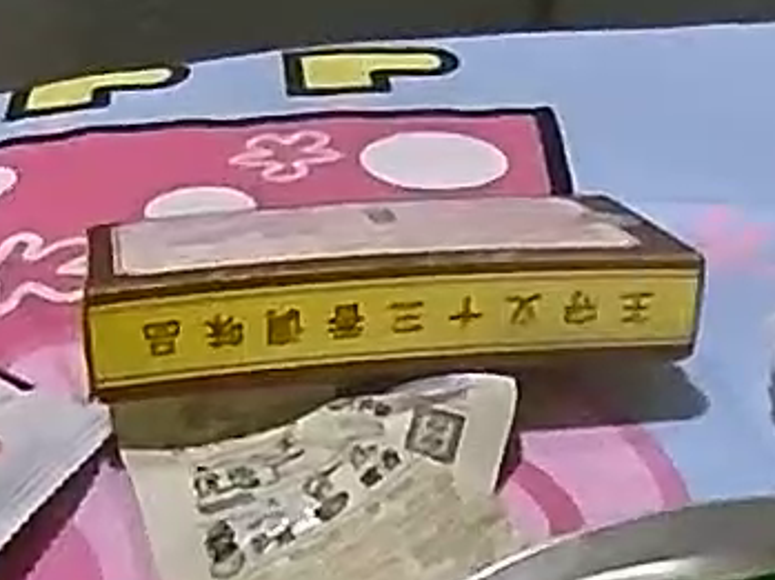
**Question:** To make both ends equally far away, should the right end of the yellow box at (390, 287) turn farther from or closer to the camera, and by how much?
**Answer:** turn it closer to the camera by 14°

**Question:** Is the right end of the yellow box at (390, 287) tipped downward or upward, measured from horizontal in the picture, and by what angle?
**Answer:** upward by 4°

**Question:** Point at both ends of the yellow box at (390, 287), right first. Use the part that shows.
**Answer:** (702, 278) and (81, 316)

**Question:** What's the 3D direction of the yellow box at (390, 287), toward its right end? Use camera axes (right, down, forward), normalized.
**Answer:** (0.97, -0.04, 0.22)

